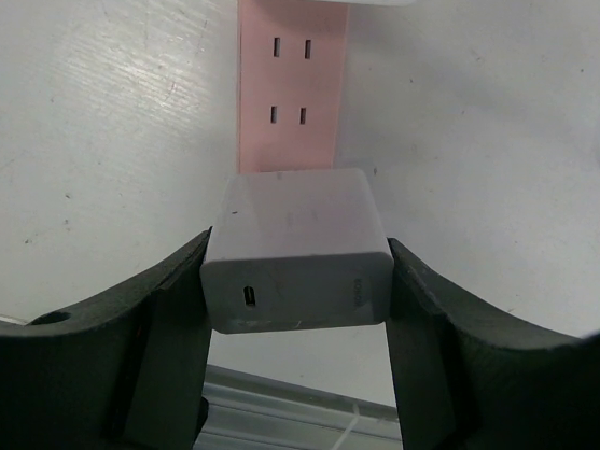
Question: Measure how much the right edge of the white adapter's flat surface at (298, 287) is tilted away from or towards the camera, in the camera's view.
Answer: 2° away

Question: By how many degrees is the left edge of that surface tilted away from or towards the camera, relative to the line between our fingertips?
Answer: 5° towards

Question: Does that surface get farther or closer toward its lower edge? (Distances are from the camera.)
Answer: farther

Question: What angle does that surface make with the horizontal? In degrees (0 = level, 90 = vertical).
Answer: 3°

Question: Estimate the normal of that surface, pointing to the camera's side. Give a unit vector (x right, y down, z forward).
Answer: (0.03, 0.48, -0.88)

